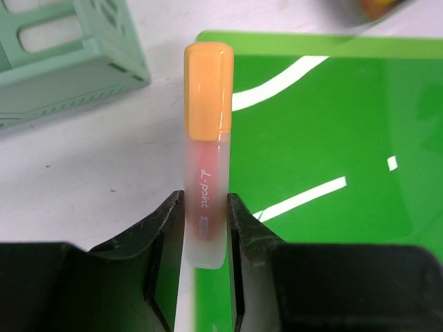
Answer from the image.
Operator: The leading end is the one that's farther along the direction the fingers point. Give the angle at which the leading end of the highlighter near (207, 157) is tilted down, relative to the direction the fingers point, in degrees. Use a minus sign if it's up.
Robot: -54
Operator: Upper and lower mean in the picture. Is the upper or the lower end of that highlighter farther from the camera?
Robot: lower
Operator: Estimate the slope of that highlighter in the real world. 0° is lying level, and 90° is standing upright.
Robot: 4 deg
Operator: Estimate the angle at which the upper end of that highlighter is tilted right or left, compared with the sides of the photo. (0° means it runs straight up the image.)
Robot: right by 1 deg
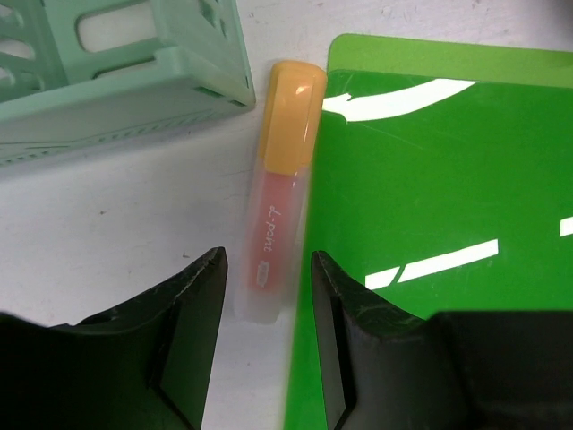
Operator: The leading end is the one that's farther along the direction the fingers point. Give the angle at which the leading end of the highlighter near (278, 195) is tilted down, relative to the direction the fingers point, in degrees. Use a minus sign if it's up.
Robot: -57
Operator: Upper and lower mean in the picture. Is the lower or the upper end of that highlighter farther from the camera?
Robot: lower
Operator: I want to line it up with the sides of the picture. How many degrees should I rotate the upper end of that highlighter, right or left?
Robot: turn it left by 10 deg
